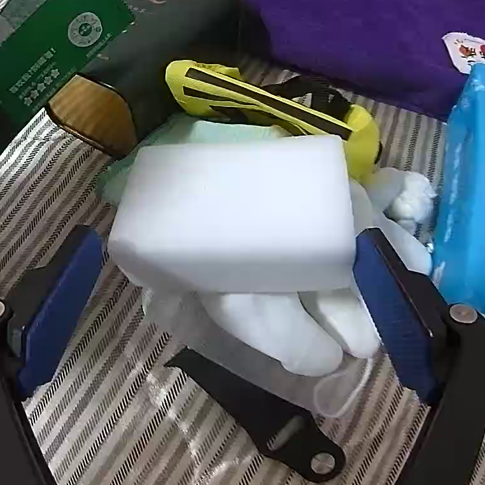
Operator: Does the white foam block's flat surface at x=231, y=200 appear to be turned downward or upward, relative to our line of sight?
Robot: Up.
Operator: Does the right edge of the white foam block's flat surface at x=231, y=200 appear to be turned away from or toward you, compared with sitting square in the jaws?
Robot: Toward.
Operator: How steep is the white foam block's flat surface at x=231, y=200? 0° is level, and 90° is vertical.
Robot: 10 deg.
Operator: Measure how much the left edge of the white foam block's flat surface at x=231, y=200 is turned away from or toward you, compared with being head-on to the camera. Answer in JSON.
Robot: {"direction": "away", "degrees": 9}
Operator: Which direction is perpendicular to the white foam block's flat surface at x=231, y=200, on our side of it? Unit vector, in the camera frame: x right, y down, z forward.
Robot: (-0.11, -0.42, -0.90)
